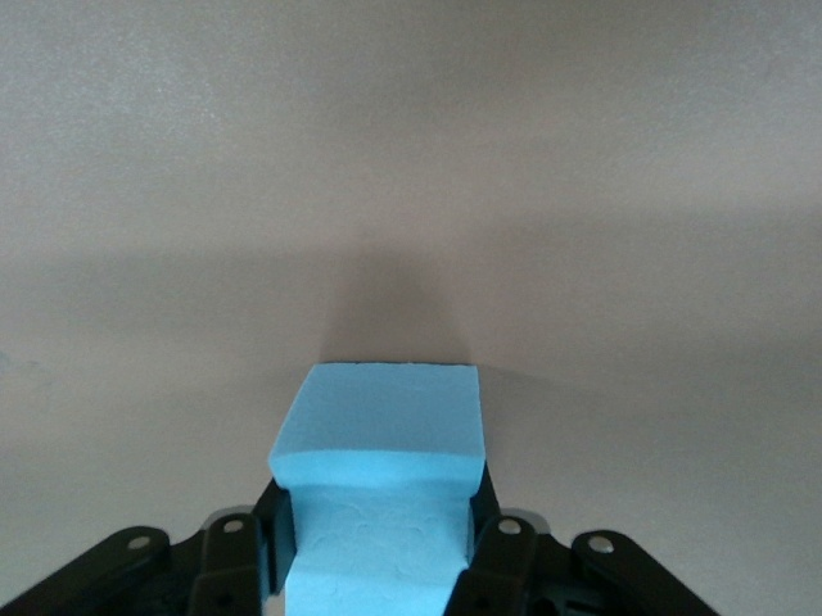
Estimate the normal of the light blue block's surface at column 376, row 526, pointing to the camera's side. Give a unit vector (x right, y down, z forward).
[-0.05, 0.18, -0.98]
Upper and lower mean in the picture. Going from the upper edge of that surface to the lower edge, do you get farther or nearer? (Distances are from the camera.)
farther
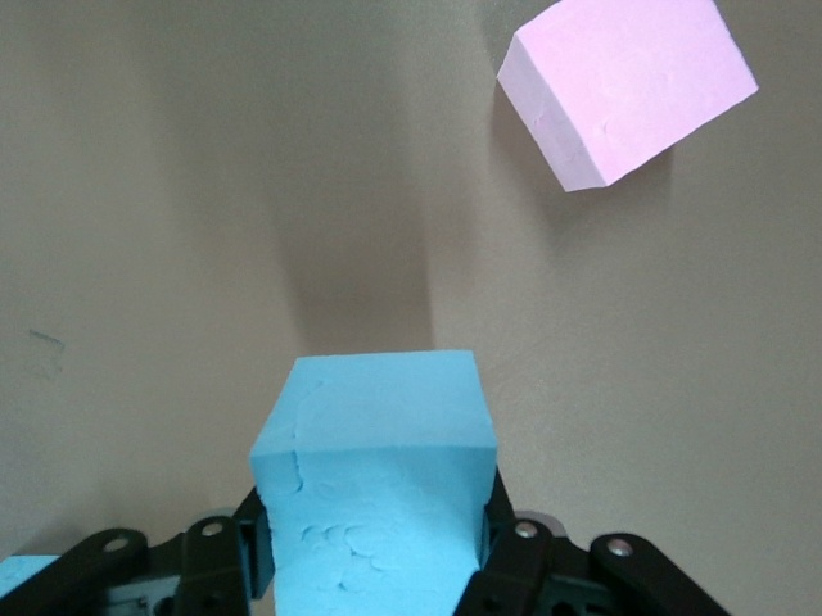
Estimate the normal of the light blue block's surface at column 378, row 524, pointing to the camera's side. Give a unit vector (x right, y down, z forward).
[0.04, 0.28, -0.96]
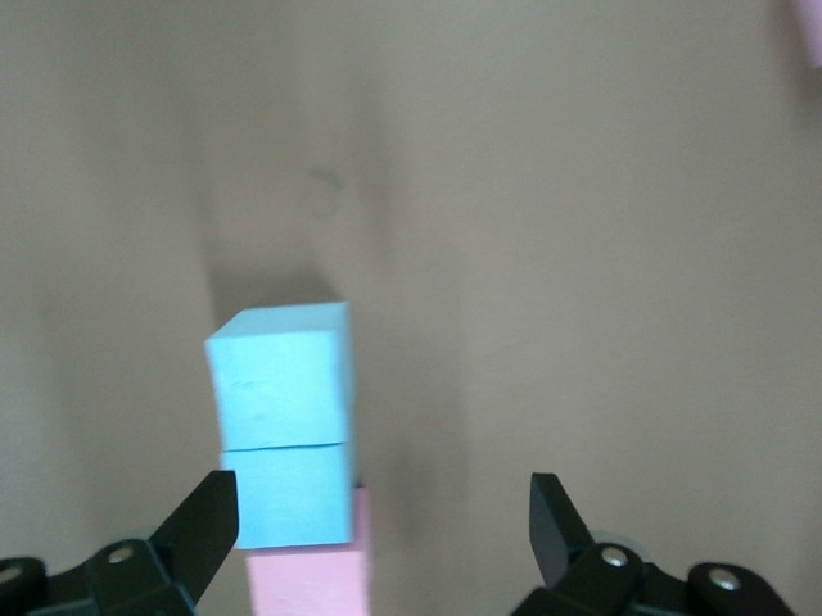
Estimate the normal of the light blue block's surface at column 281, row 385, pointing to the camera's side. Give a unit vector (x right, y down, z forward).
[0.17, 0.23, -0.96]
